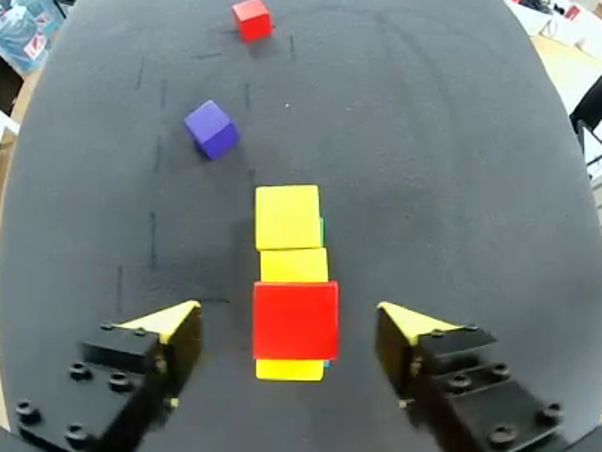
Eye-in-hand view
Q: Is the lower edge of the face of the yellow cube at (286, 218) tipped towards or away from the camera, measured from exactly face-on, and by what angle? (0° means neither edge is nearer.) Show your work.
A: Normal (right, down, forward): x=0.01, y=-0.21, z=-0.98
Result: 13 degrees towards the camera
